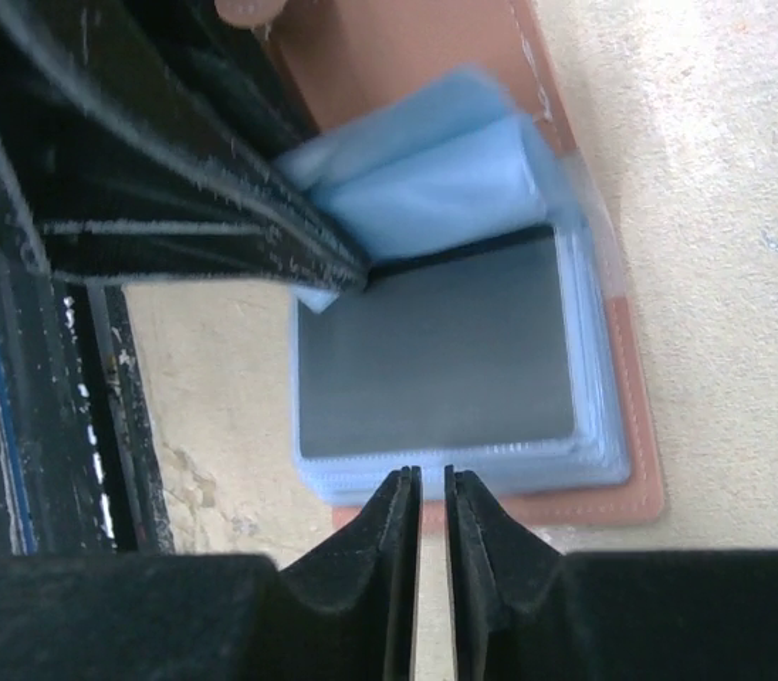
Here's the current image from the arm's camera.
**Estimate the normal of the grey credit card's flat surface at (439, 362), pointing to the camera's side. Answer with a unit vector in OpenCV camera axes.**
(-0.56, -0.04, -0.83)

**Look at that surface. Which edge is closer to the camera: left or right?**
right

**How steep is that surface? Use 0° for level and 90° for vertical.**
5 degrees

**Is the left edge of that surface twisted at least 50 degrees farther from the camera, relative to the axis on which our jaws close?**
nope

